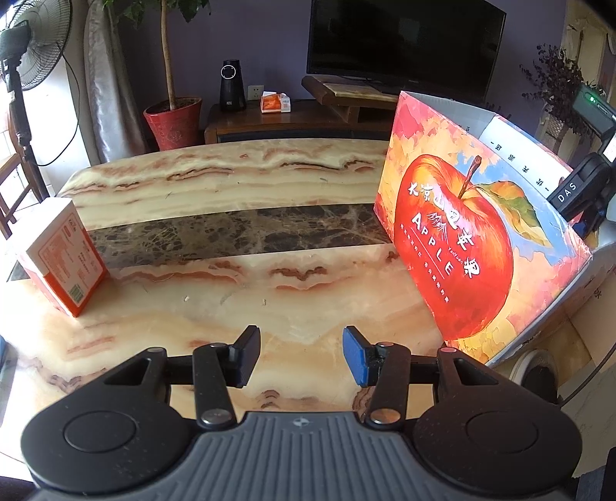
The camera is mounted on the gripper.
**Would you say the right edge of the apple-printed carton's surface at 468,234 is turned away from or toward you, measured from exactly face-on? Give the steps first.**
Normal (right, down, forward): x=-0.97, y=0.12, z=-0.21
Result: toward

